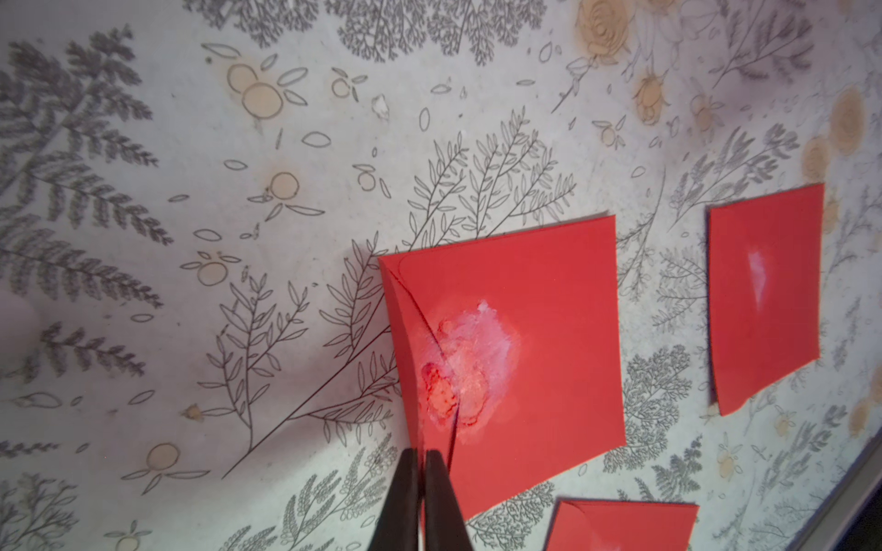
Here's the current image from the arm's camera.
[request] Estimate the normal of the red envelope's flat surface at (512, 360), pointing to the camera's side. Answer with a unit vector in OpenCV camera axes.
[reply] [0.39, 0.09, -0.92]
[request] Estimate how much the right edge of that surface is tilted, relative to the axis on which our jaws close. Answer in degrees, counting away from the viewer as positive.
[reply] 21
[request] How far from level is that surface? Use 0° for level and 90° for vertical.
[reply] 3 degrees.
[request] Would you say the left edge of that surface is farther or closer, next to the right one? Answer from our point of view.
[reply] Closer.
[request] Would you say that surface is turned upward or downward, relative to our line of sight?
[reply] Down.
